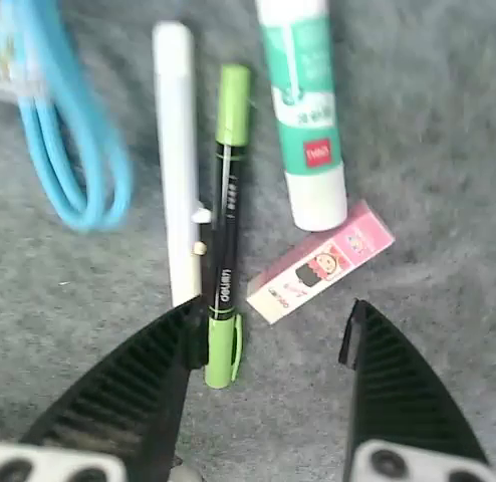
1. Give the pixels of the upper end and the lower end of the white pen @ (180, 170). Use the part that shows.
(167, 21) and (191, 304)
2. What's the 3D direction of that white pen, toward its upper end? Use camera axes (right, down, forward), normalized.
x=-0.01, y=-0.90, z=-0.43
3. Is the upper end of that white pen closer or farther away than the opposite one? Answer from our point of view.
closer
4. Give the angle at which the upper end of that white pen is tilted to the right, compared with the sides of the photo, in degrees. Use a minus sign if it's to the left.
-5
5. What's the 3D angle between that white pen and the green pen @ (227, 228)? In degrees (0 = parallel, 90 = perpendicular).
5 deg
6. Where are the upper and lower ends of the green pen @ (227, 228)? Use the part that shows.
(235, 64) and (219, 388)
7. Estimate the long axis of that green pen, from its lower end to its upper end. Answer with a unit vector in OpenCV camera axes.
x=0.07, y=-0.89, z=-0.44
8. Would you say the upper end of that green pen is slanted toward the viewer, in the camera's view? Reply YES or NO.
YES
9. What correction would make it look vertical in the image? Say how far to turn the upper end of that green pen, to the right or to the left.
turn it 3 deg to the left
